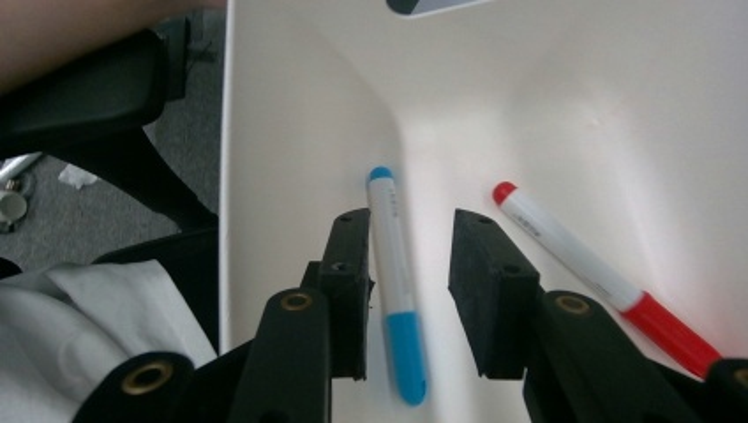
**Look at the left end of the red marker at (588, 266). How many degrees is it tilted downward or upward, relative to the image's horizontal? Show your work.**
Ends: left (495, 189); right (713, 369)
Result: 40° up

